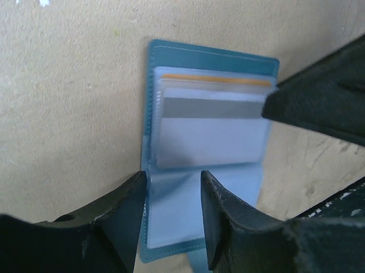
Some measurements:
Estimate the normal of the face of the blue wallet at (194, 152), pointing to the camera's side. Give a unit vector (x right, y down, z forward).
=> x=0.35, y=0.26, z=-0.90
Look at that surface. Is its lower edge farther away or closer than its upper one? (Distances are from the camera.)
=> Farther away.
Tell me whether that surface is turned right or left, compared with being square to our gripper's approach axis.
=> Right.
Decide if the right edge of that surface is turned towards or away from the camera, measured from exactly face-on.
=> Away from the camera.
